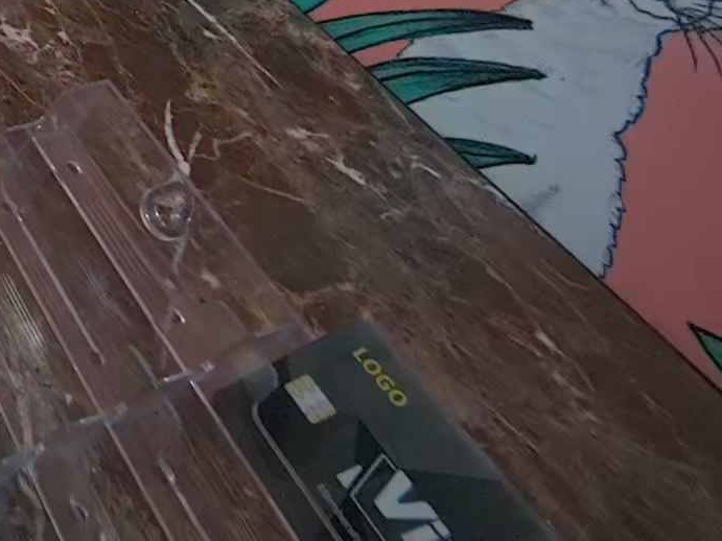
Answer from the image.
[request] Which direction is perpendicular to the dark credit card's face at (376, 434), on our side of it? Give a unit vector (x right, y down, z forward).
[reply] (-0.11, -0.12, -0.99)
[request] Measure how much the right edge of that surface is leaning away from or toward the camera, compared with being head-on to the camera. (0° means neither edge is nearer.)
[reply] 7 degrees toward
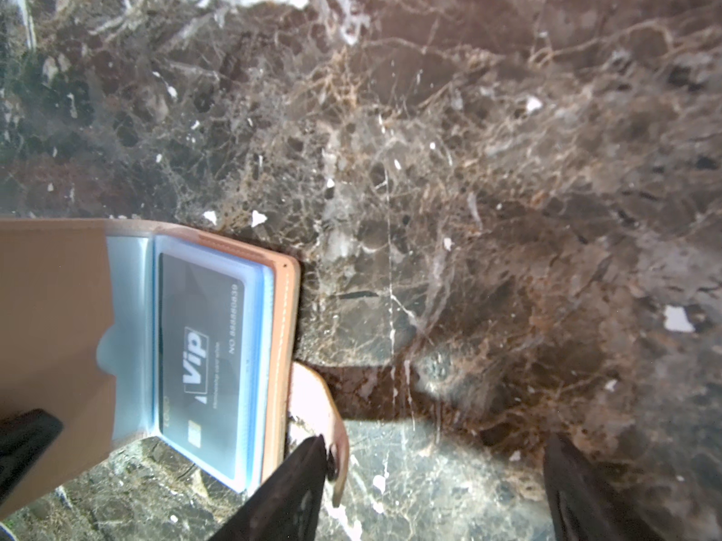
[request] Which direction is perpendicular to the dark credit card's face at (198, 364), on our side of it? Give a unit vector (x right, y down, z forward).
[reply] (-0.54, 0.12, -0.83)
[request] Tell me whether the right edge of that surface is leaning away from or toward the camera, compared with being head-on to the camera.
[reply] toward
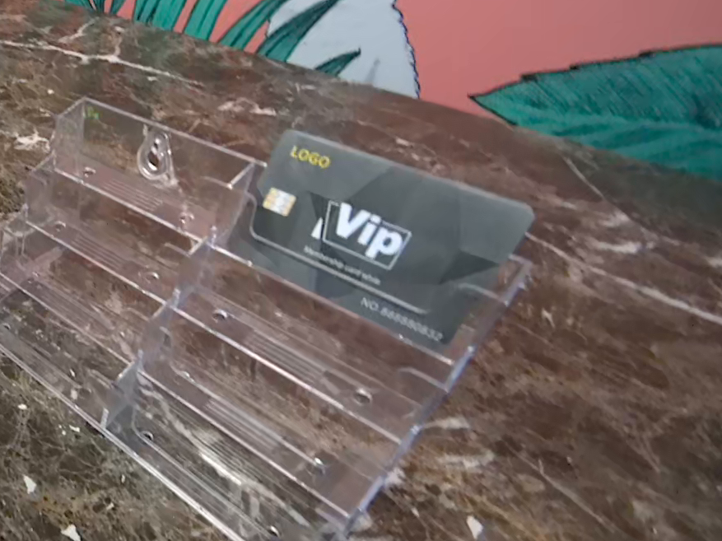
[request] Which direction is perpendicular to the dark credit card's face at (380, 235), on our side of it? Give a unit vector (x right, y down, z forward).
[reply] (-0.10, -0.05, -0.99)
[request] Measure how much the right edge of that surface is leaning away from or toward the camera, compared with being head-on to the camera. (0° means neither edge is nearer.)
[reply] 5 degrees toward
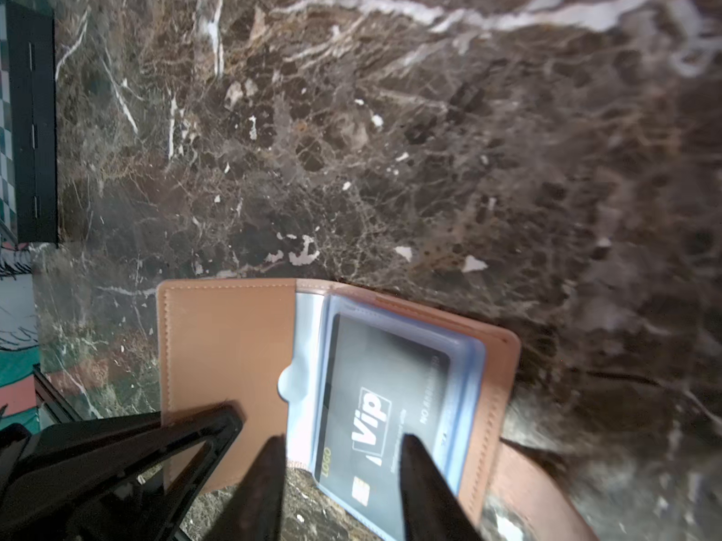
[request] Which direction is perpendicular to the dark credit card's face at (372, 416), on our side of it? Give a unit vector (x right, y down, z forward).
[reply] (-0.49, 0.09, -0.87)
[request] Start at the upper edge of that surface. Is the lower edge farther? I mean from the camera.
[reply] yes
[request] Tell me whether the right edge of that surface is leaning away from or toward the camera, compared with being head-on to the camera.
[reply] toward
